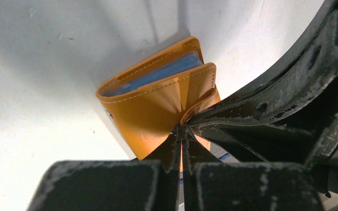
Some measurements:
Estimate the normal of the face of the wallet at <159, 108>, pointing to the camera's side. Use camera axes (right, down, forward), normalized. x=0.39, y=0.55, z=-0.74
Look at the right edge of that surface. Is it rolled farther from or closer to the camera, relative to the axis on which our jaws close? Farther.
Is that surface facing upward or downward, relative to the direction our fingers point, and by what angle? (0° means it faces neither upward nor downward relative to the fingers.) 12 deg up.
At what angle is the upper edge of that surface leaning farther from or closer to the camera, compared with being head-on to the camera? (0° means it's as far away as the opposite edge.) 37 deg closer.
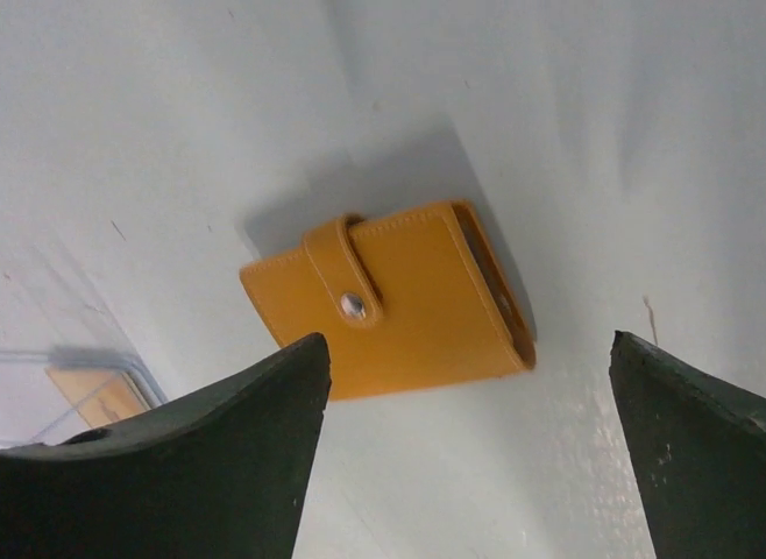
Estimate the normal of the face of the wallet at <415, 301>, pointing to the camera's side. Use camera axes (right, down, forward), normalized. x=-0.41, y=0.51, z=-0.76
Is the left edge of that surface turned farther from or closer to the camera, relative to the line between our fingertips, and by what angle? 16 deg farther.
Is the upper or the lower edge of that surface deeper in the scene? Lower.
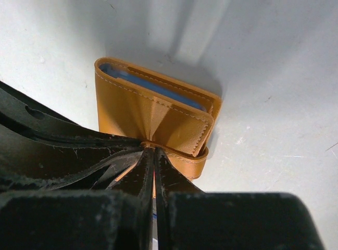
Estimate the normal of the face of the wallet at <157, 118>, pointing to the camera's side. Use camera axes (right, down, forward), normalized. x=-0.35, y=0.61, z=-0.71
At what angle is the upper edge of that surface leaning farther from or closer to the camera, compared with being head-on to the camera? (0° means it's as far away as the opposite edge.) 40 deg closer.
